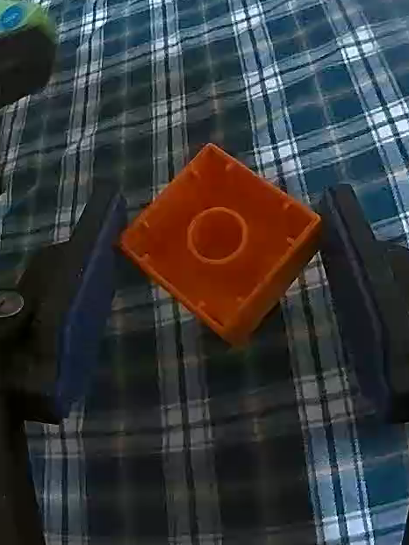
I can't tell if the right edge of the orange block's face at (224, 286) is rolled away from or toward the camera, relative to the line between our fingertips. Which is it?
toward

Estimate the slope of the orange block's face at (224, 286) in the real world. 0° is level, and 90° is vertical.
14°

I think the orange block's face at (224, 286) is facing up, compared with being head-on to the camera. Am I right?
yes

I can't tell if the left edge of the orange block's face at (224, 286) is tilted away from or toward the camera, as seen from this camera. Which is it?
away

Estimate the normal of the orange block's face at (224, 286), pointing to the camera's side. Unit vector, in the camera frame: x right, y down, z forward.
(-0.19, -0.21, -0.96)

